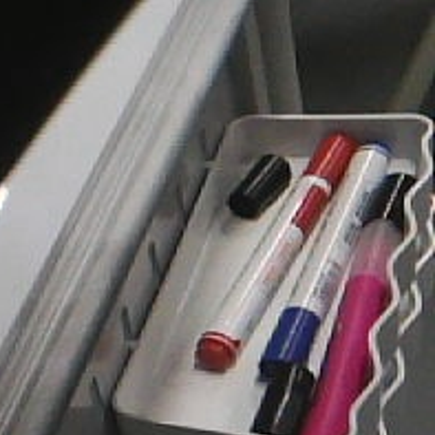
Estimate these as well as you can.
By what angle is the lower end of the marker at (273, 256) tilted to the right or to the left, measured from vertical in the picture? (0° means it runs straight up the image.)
31° left
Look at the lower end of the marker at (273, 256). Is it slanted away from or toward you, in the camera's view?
Toward
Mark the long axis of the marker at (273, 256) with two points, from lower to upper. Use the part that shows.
(206, 369) and (345, 135)
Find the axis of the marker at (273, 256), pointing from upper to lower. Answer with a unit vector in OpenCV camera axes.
x=-0.35, y=0.61, z=-0.71
